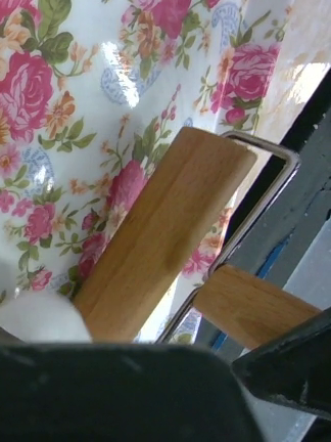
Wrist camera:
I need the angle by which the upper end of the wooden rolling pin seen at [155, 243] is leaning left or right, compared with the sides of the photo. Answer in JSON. {"direction": "right", "degrees": 33}
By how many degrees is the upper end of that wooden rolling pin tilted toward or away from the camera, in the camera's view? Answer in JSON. {"direction": "toward", "degrees": 2}
